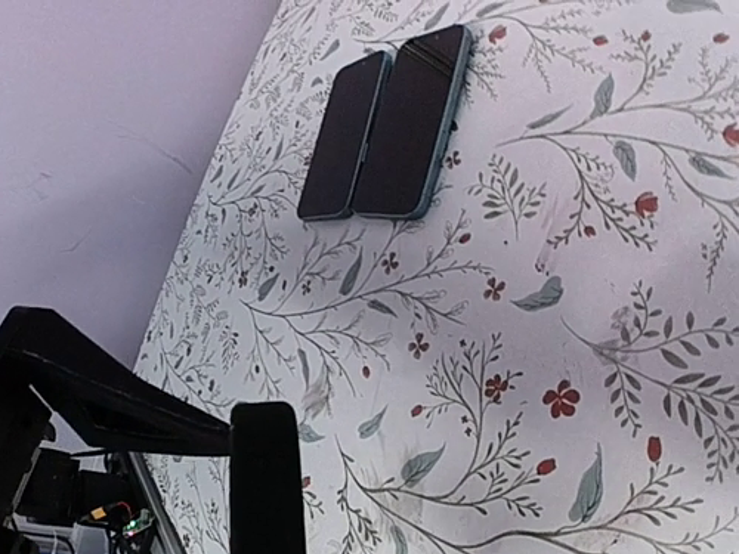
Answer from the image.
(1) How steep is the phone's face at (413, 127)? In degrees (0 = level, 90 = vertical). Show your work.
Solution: Normal (right, down, forward): (-0.73, -0.29, -0.62)
Up: (-0.71, -0.31, -0.63)
Result: 2 degrees
